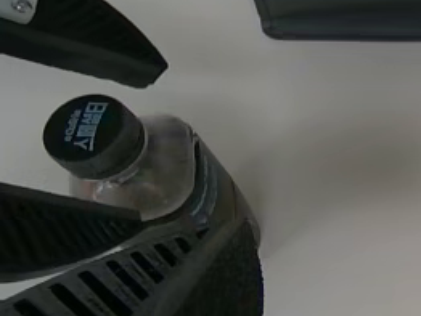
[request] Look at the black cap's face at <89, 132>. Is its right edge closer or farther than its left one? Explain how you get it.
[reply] Normal (right, down, forward): (-0.34, -0.45, -0.82)
Result: Closer.
